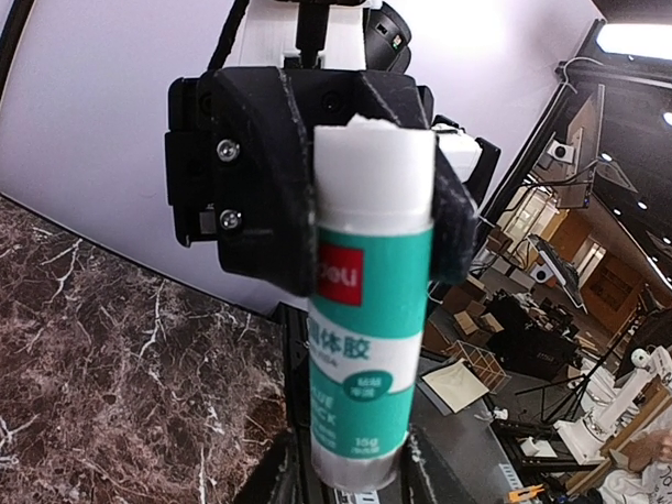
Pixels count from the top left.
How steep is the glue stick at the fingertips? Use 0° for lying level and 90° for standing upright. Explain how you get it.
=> Ends: upper (375,116); lower (356,492)
Axis, lower to upper (right, down, forward): [0.02, -0.95, -0.31]
Up: [0.49, -0.81, -0.33]
Result: 61°
